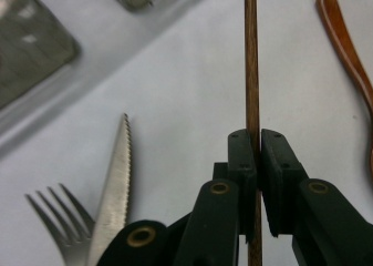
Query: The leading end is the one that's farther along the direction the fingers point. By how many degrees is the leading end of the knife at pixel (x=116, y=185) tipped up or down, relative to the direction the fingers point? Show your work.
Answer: Ends: upper (x=129, y=115); lower (x=101, y=265)
Axis, lower to upper (right, down, forward): (0.16, -0.98, 0.08)
Fingers: (0.19, -0.30, 0.94)
Result: 66 degrees up.
